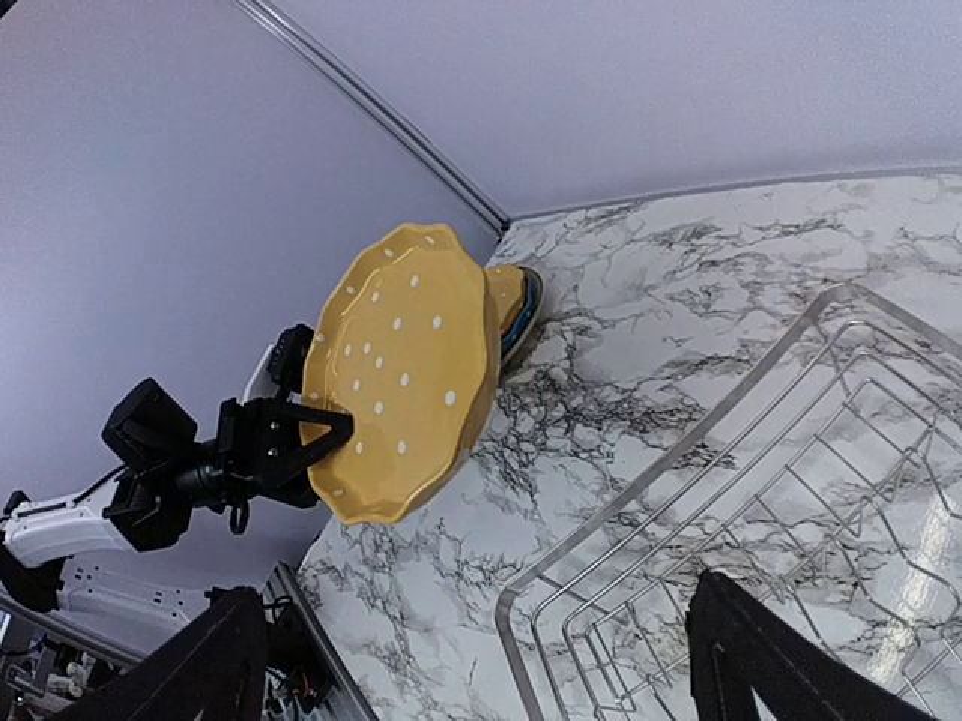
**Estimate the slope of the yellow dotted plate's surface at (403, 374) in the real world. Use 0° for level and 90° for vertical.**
22°

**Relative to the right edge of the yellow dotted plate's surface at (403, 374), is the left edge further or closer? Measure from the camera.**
further

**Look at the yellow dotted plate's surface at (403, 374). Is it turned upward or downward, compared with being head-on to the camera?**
upward

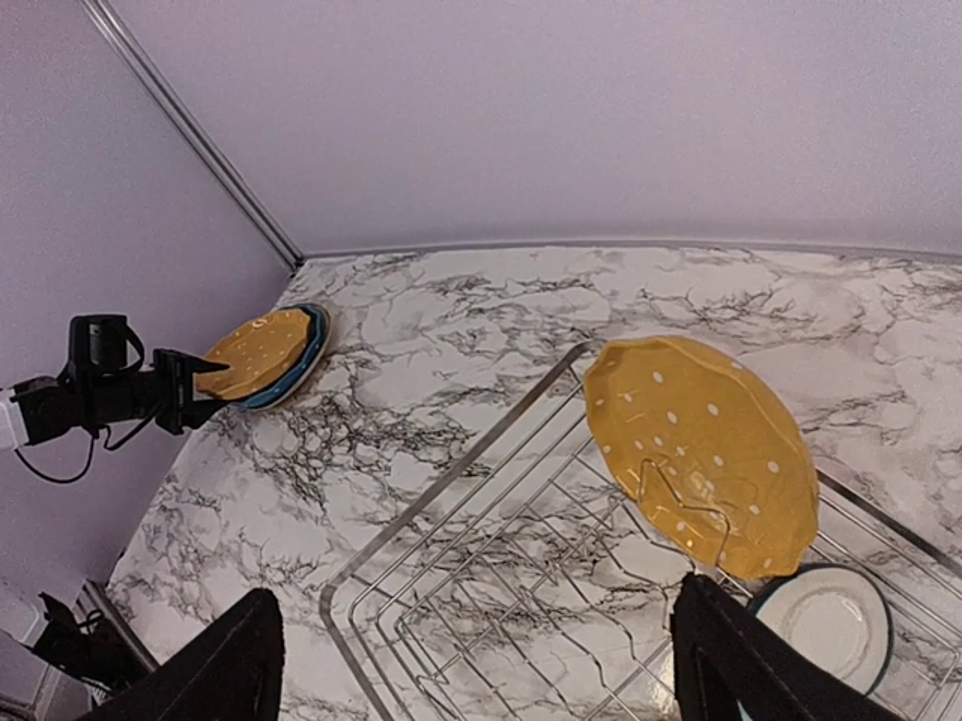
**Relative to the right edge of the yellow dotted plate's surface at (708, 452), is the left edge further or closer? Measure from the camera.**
further

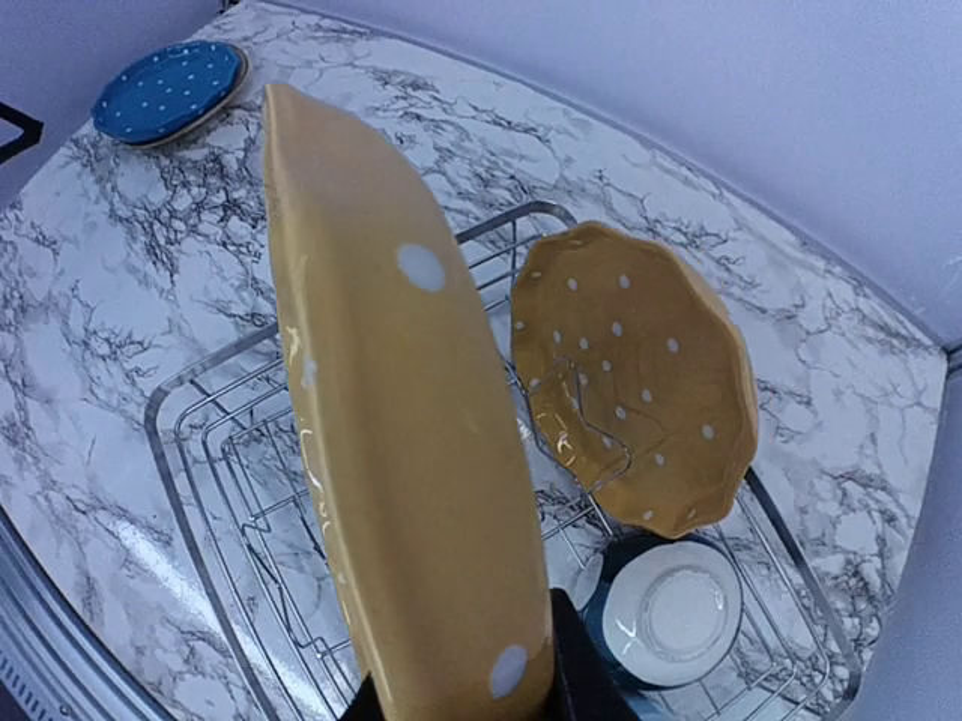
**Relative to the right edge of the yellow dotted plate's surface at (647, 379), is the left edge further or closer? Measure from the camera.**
further

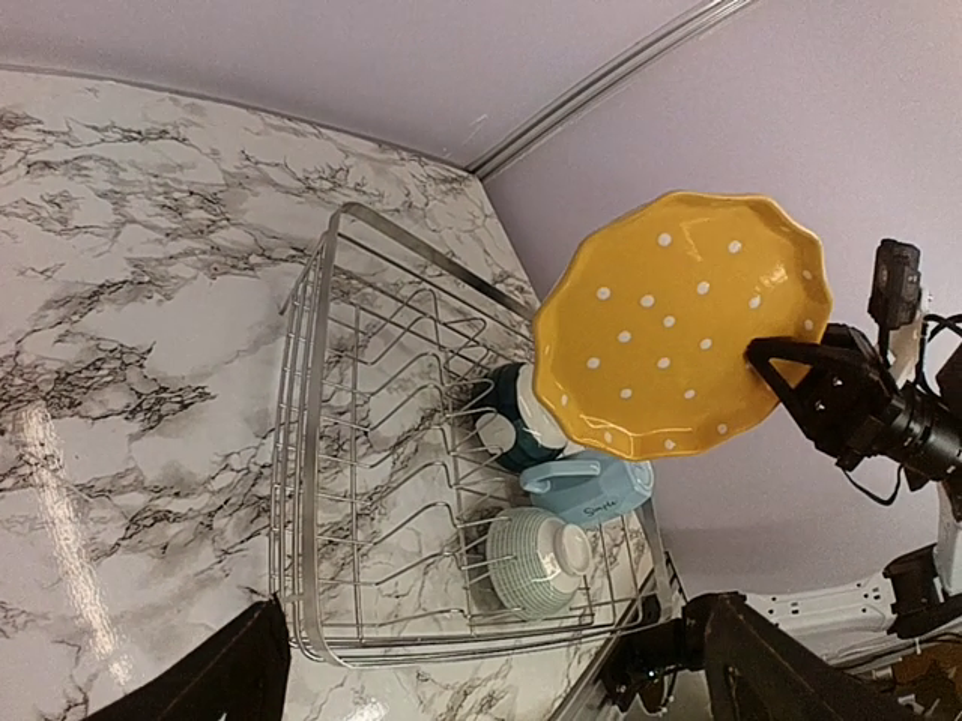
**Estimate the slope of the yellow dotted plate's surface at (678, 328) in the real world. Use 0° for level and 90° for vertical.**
77°

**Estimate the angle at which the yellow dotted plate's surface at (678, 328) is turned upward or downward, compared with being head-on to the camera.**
downward by 33°

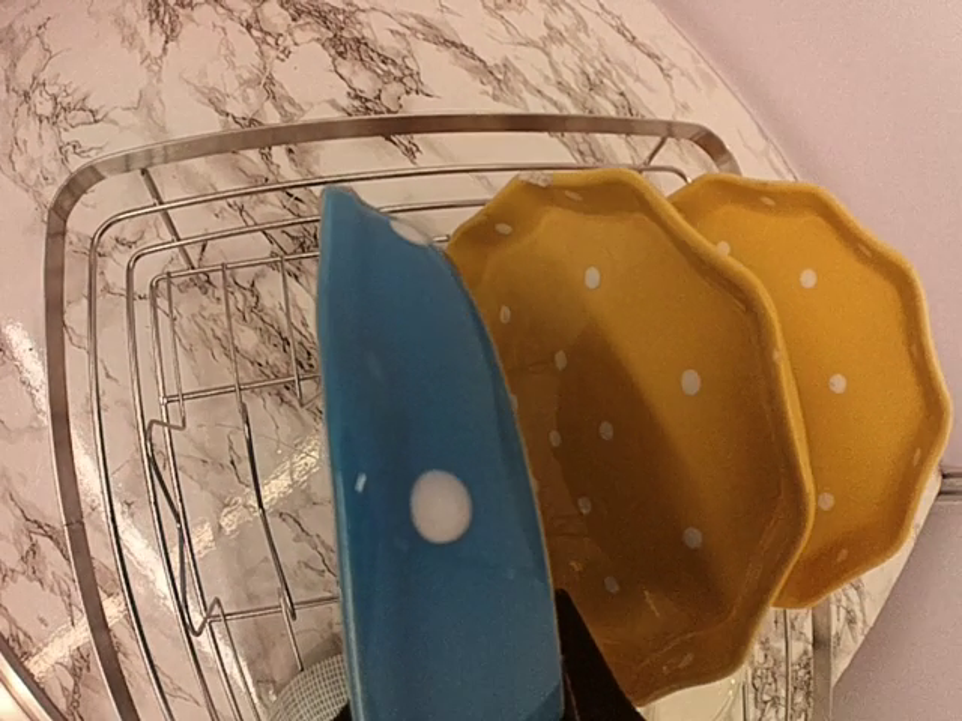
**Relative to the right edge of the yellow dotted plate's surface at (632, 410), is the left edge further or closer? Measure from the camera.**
further

